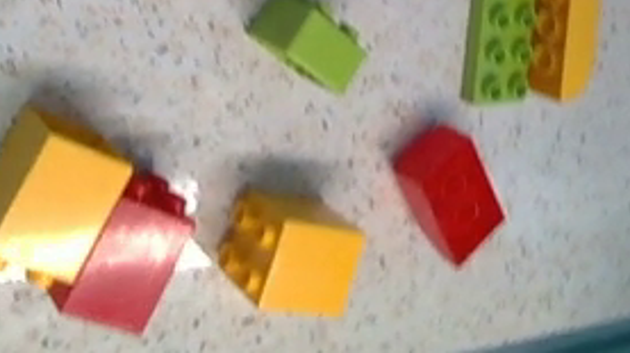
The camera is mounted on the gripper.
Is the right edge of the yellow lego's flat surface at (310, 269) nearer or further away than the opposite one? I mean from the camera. further away
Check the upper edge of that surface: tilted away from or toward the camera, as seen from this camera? toward the camera
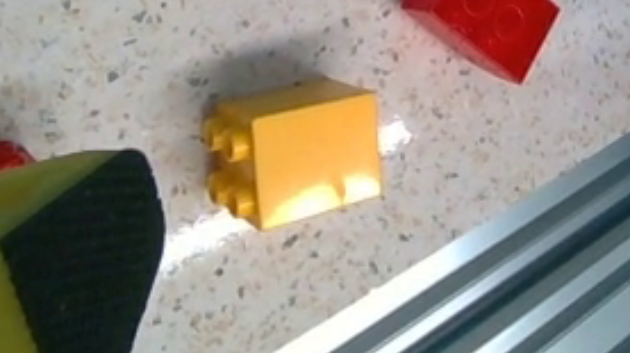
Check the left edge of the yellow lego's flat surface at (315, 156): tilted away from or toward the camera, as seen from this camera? toward the camera
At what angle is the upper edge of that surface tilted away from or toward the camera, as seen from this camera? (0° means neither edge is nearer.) toward the camera by 13°
